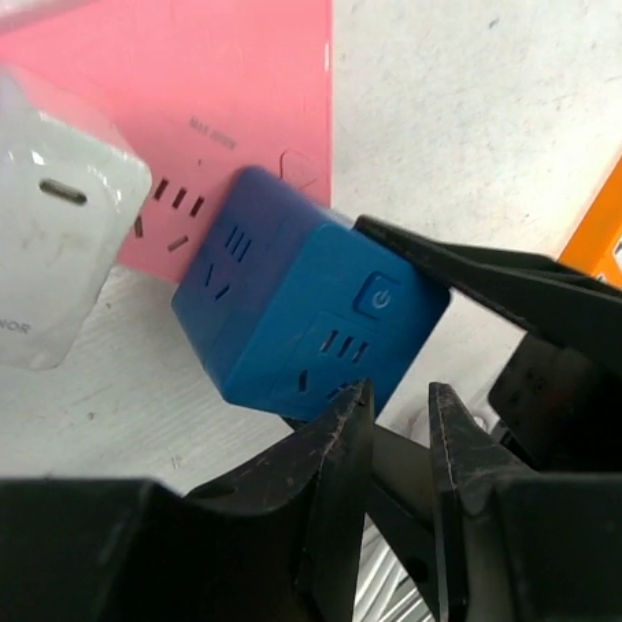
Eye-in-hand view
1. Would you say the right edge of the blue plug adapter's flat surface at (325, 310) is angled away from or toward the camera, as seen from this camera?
away from the camera
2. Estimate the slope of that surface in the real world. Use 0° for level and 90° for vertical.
9°
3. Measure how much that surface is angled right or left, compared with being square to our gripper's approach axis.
right by 35°
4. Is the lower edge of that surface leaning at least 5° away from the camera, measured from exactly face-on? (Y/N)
Y
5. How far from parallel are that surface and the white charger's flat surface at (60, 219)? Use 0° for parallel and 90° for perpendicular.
5°
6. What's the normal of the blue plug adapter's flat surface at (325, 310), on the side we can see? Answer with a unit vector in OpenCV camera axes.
(0.39, 0.40, -0.83)
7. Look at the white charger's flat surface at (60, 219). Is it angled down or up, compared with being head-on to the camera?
down
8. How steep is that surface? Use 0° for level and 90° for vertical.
7°
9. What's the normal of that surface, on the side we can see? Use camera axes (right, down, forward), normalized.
(0.46, 0.41, -0.79)
